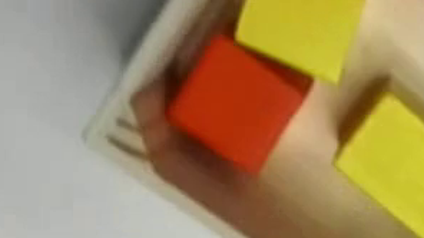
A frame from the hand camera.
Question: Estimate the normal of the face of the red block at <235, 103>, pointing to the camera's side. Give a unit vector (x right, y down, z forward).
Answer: [-0.12, 0.21, -0.97]

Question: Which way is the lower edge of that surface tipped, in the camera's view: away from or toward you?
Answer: Away.

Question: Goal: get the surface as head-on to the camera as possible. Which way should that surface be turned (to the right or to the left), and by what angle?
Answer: Turn it right by 6 degrees.

